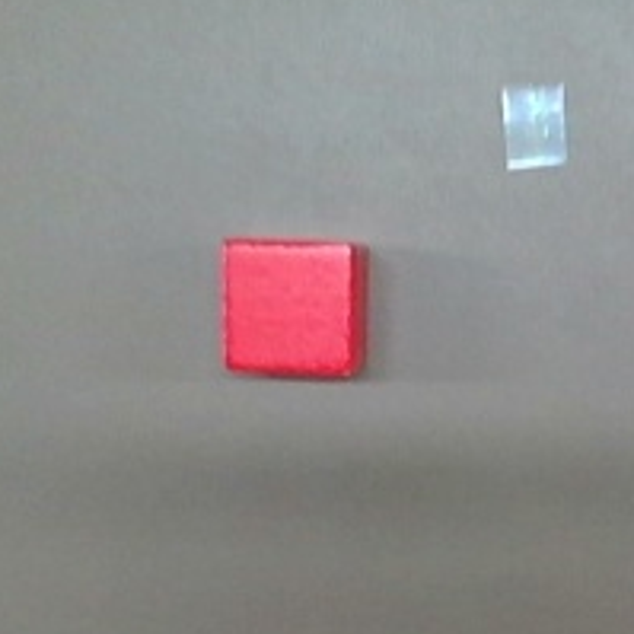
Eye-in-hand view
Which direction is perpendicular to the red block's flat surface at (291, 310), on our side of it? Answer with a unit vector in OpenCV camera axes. x=-0.16, y=0.04, z=-0.99
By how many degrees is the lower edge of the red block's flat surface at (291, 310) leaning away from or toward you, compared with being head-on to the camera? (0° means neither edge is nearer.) Away from me by 2 degrees.
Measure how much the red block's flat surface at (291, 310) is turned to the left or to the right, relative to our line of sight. To the left by 10 degrees.
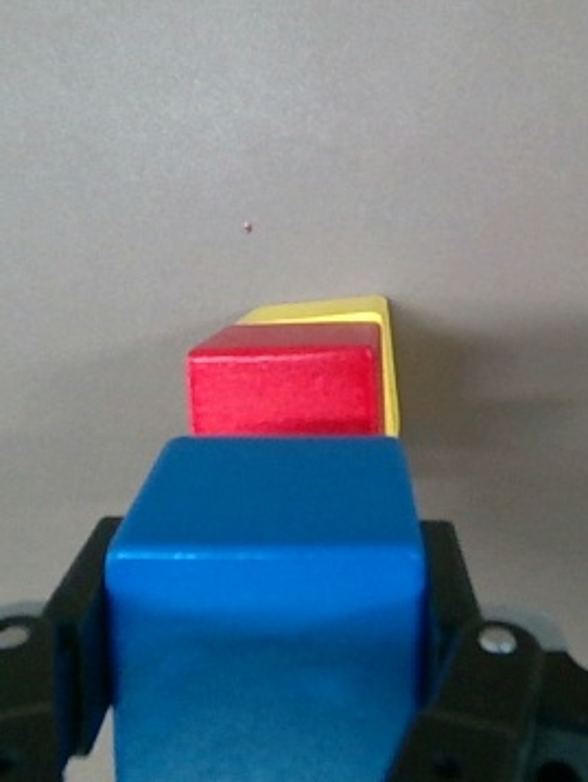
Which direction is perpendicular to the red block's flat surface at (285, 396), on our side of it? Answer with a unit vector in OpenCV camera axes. x=-0.22, y=0.17, z=-0.96
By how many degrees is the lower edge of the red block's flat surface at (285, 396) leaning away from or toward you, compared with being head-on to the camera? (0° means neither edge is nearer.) Away from me by 11 degrees.
